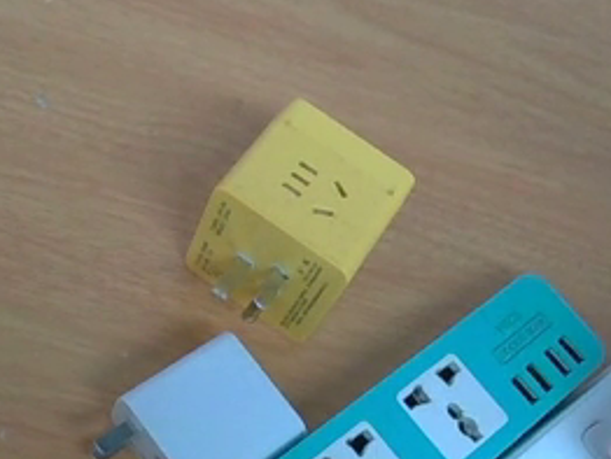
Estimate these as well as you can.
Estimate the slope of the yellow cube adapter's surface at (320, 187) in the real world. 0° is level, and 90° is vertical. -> 0 degrees
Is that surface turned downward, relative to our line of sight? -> no
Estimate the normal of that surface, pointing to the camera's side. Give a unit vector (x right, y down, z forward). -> x=0.31, y=-0.53, z=-0.79
